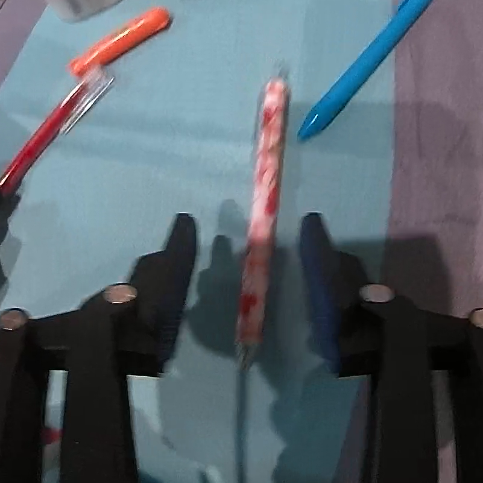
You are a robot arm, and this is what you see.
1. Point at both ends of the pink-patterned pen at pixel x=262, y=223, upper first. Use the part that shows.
x=276, y=76 and x=245, y=368
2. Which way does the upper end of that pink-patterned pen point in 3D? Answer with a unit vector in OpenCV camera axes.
(0.12, -0.98, 0.14)
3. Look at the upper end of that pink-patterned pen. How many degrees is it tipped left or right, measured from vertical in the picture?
right by 6 deg
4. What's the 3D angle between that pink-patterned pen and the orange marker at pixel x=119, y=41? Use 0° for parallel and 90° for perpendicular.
53 deg
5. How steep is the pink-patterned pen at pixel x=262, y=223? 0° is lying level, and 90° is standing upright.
1 deg
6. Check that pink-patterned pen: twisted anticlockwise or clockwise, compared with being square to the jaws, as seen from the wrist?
clockwise
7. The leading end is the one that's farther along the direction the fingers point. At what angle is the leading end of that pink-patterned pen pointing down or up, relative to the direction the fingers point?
up by 49 deg
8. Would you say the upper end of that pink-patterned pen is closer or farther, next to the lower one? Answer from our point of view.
farther
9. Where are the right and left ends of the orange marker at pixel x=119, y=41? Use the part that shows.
x=168, y=12 and x=71, y=72
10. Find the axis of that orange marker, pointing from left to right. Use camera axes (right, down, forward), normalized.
(0.85, -0.52, -0.08)
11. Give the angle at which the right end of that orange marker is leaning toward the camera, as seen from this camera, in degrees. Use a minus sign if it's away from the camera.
5
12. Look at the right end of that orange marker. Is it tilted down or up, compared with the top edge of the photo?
up
